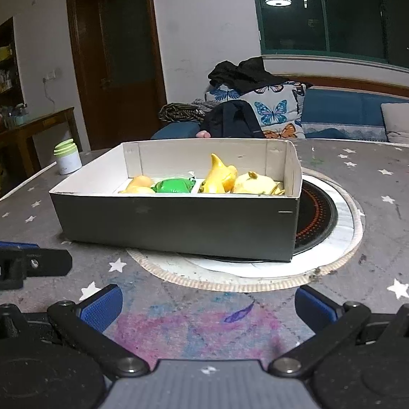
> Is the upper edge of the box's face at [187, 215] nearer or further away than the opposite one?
Nearer
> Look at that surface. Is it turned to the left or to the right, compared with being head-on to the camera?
Left
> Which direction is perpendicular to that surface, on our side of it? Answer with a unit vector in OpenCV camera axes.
x=-0.22, y=0.48, z=-0.85
